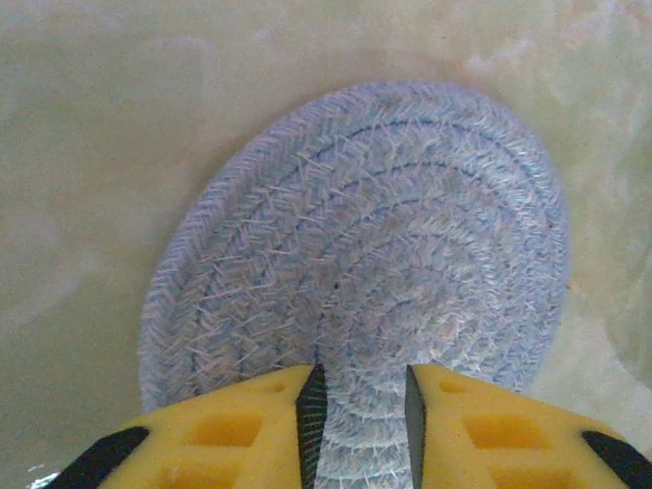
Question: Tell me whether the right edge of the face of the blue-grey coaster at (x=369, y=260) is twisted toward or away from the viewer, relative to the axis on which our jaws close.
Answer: away

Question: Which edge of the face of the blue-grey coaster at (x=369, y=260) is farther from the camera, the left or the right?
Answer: right

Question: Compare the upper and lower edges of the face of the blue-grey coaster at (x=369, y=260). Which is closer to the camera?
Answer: upper

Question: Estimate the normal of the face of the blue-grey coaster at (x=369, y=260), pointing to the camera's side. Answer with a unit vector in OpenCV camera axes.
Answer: [0.40, 0.28, -0.87]

